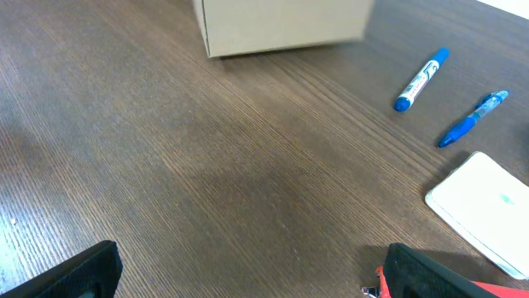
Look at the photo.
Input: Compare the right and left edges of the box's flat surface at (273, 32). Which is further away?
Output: Right.
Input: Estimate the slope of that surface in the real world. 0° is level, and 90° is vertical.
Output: 89°.
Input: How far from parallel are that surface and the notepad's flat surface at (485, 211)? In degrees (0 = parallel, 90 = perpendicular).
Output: 87°.
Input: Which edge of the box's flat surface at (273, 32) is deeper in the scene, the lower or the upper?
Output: Lower.
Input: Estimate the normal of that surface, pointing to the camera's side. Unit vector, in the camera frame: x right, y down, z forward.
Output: (0.22, 0.77, -0.60)
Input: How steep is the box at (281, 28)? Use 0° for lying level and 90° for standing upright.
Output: 0°.
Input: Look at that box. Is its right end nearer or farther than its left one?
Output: Farther.
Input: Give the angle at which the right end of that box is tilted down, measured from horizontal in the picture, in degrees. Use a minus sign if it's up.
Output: -3
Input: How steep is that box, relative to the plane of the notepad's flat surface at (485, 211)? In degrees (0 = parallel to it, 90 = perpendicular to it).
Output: 2°.
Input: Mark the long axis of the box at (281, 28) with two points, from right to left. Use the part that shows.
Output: (371, 24) and (197, 33)
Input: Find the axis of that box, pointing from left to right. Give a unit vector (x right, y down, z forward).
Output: (0.97, -0.12, 0.20)
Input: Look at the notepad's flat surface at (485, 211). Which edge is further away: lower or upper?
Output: Upper.
